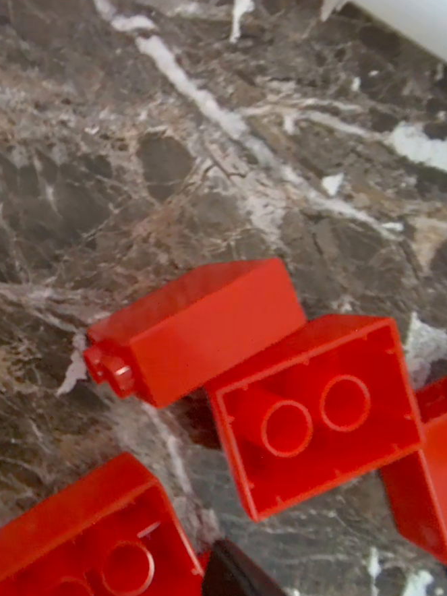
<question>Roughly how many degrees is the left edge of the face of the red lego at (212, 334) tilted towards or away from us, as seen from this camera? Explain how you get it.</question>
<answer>Normal (right, down, forward): (0.51, -0.01, -0.86)
Result: 30° towards.</answer>
